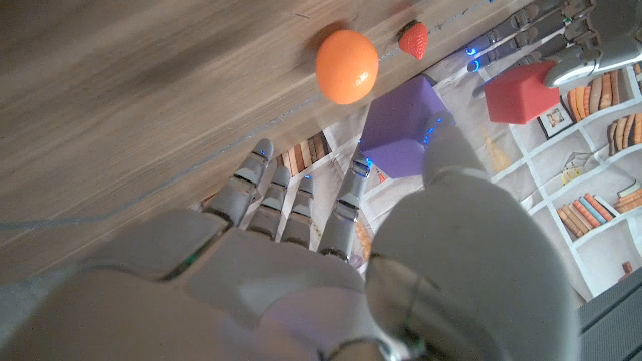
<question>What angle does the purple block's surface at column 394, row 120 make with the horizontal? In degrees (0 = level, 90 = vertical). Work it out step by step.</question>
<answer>Normal (right, down, forward): (-0.72, -0.40, -0.57)
Up: (0.49, 0.87, -0.04)
Result: 47°</answer>
